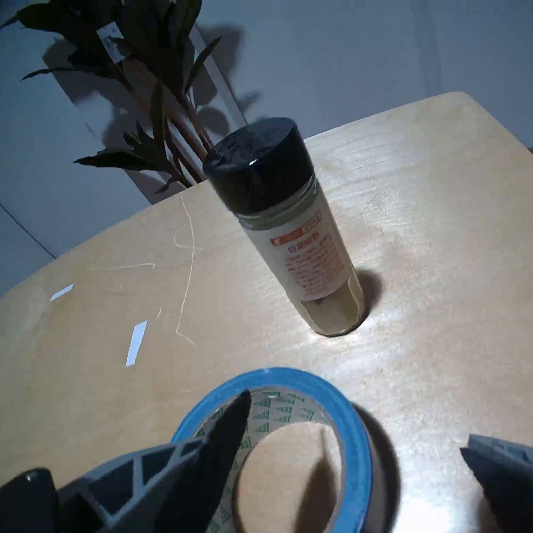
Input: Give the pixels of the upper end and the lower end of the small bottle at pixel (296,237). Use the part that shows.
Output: (240,128) and (345,333)
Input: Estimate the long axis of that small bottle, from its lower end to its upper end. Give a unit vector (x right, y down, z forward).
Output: (-0.44, -0.68, -0.59)
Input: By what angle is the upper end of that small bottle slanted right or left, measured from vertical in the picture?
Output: Left by 27°
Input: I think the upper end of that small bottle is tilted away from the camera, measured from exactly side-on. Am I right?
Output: No
